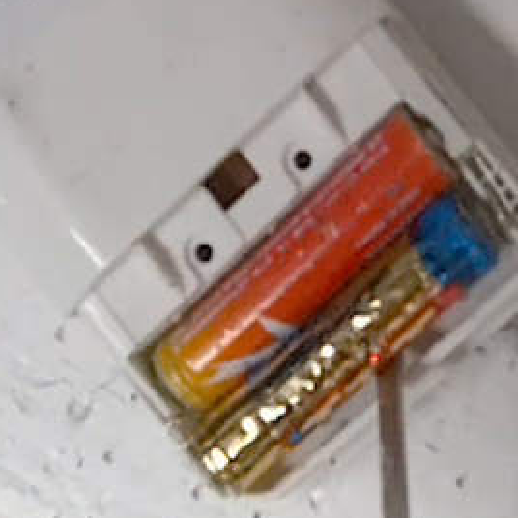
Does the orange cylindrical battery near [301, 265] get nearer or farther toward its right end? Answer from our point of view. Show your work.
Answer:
Ends: right [432, 136]; left [168, 395]
Axis, left to right (right, down, forward): [0.72, -0.67, -0.18]
Result: nearer
